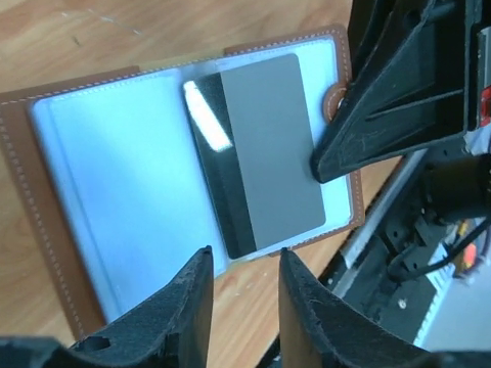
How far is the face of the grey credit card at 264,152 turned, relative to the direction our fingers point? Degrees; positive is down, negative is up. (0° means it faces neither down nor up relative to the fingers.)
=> -36
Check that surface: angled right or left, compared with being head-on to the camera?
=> right
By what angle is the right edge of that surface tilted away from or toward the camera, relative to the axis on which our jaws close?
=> away by 24°
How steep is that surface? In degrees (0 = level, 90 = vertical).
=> 25°
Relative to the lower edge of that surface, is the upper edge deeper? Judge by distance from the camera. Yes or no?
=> no
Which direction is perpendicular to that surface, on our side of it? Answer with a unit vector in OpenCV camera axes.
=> (0.40, 0.20, -0.89)
